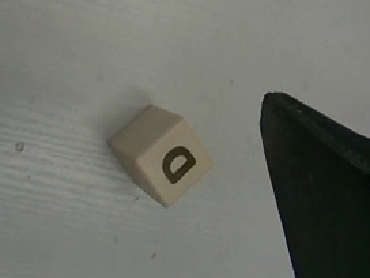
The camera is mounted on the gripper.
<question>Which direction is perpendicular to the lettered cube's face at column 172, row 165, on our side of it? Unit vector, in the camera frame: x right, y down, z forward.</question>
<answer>(0.50, 0.22, -0.84)</answer>
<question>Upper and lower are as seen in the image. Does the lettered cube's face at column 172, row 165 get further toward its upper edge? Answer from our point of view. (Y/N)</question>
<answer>N</answer>
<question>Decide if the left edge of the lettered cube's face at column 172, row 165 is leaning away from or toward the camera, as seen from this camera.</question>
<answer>Toward the camera</answer>
